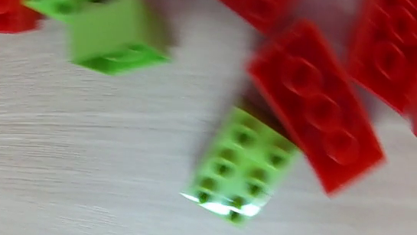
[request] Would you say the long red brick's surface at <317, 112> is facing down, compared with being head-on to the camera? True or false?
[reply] true
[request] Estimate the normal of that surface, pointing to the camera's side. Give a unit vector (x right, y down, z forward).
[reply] (-0.18, 0.29, -0.94)
